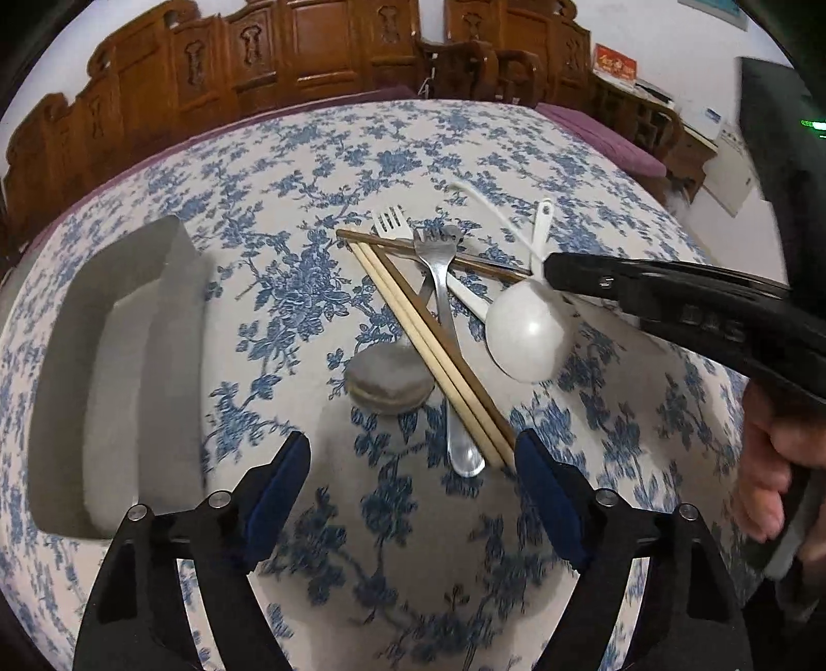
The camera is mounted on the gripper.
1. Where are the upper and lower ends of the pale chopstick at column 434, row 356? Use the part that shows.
column 355, row 240 and column 510, row 472
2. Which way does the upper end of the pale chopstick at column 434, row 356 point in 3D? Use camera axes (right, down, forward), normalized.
[-0.48, -0.73, 0.49]
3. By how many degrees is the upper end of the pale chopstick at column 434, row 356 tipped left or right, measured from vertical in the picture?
left by 34°
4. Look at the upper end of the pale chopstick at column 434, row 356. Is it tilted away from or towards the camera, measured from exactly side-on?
away from the camera
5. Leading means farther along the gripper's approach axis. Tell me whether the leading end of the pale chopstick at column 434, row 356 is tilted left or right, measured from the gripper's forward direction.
left
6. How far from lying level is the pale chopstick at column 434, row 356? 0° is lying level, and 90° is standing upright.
1°
